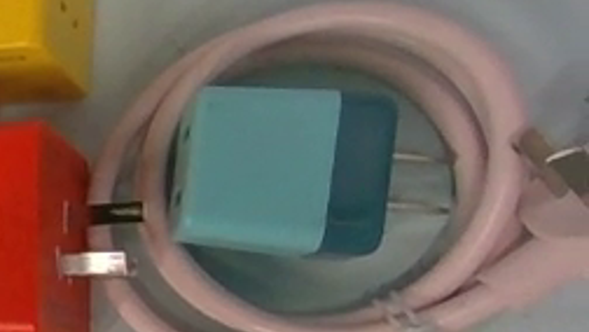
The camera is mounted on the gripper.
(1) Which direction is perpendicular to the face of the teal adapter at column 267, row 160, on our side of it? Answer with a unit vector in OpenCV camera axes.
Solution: x=0.14, y=-0.20, z=-0.97
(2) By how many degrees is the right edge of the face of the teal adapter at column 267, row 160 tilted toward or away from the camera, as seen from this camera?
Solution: 7° away
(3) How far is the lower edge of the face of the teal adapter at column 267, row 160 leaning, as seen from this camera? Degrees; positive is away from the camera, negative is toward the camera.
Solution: -12
